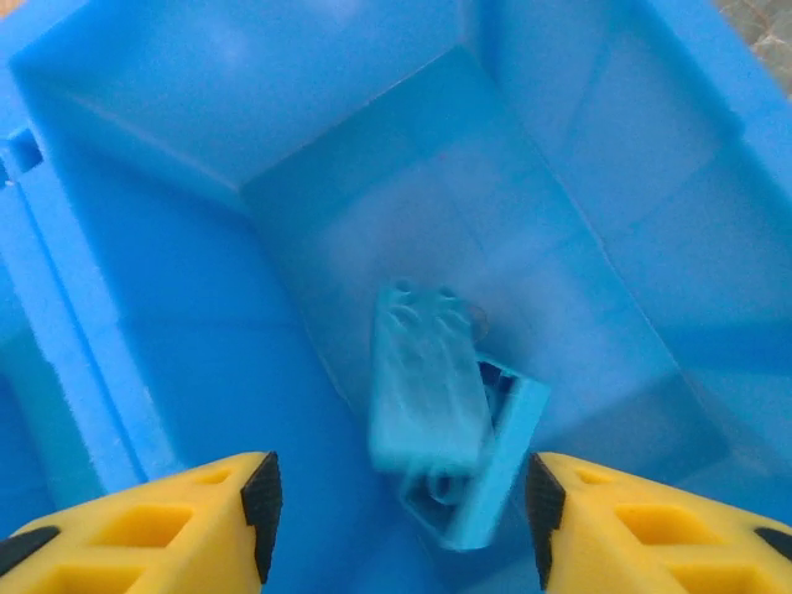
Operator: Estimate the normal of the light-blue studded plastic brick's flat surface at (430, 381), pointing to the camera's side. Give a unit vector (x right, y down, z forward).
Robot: (0.18, -0.35, -0.92)
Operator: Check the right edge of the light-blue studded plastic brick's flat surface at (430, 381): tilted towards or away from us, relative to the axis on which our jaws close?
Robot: Away
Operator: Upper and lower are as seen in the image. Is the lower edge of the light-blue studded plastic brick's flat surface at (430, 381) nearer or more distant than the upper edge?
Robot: Nearer
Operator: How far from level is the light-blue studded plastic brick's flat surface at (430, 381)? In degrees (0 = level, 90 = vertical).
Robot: 27 degrees
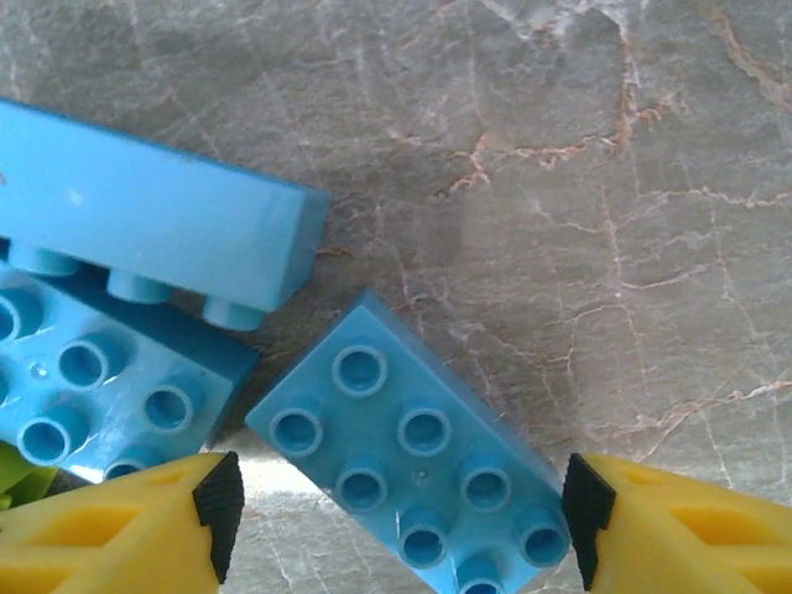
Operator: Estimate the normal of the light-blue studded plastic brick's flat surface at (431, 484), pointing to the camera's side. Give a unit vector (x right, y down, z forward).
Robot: (0.02, 0.19, -0.98)
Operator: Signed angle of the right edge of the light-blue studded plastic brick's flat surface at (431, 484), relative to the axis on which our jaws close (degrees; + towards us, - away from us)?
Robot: -2
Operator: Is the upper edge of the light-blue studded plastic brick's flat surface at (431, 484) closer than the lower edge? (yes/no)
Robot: Yes
